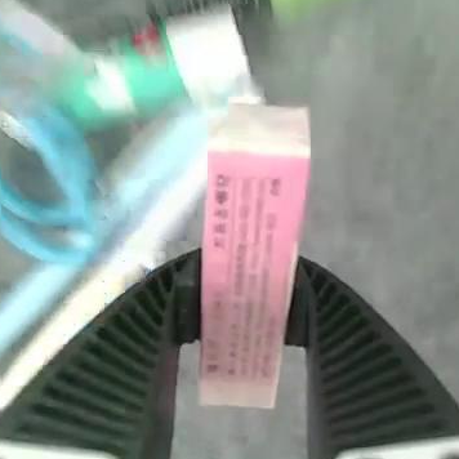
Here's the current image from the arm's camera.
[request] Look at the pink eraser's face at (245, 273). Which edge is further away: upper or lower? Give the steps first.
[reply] Normal (right, down, forward): (-0.08, 0.57, -0.81)
Result: the lower edge
